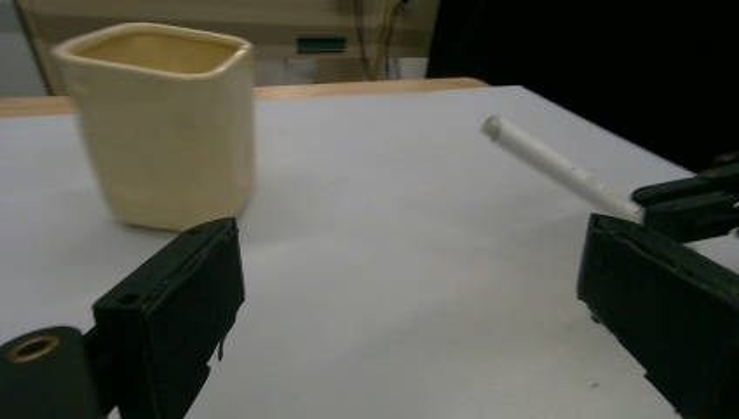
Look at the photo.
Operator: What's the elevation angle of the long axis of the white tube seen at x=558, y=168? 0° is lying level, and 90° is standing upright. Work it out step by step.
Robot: Ends: left x=485, y=122; right x=642, y=220
Axis, right to left (right, down, forward): x=-0.87, y=-0.45, z=-0.22
Up: x=0.15, y=-0.79, z=-0.60
Result: 20 deg
